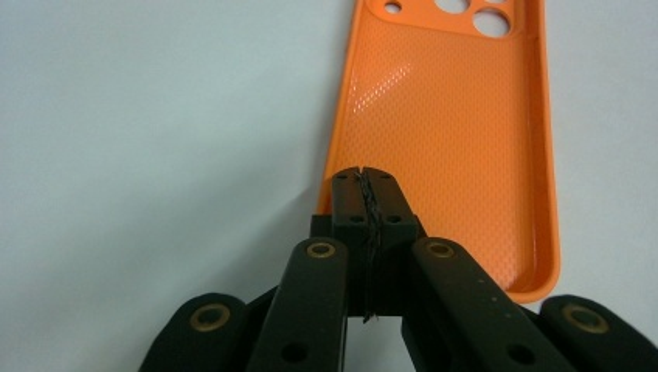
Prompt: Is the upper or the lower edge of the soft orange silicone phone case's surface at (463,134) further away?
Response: Upper

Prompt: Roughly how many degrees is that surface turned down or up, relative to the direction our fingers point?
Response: 38 deg up

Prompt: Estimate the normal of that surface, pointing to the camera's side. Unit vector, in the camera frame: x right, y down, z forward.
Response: x=0.03, y=-0.36, z=-0.93

